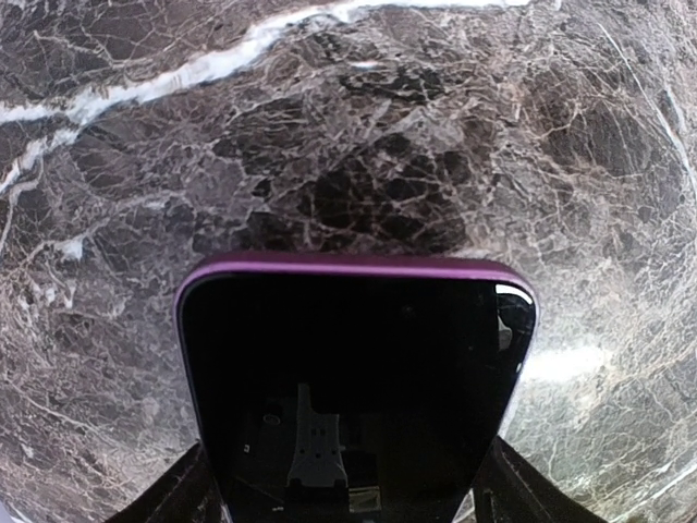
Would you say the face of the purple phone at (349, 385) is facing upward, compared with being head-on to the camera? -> No
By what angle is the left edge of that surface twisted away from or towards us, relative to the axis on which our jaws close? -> 2° towards us
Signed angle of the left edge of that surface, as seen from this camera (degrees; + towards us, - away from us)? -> 3
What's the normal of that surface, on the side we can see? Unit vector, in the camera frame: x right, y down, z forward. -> x=0.05, y=0.23, z=-0.97
